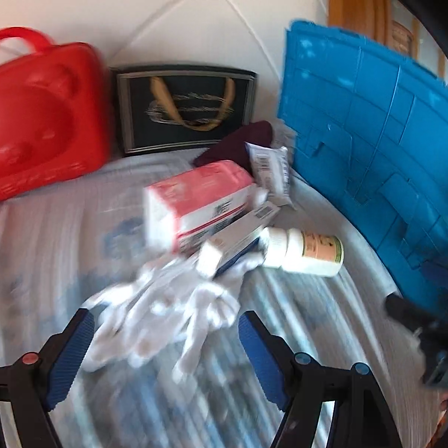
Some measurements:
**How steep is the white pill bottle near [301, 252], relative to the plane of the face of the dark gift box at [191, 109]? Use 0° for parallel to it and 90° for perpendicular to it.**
35 degrees

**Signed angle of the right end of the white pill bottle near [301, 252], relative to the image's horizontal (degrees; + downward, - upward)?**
10

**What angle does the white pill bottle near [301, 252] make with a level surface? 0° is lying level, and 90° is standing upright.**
5 degrees

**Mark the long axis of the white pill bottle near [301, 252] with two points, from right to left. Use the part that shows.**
[343, 260] and [258, 245]

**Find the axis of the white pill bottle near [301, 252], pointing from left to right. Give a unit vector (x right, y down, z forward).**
x=0.99, y=0.14, z=0.00

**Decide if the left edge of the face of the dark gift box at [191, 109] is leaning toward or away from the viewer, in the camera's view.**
toward

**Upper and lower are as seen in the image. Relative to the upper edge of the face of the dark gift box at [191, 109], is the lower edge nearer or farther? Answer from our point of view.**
farther

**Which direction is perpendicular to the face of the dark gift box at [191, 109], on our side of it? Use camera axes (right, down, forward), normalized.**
x=0.49, y=0.64, z=-0.59

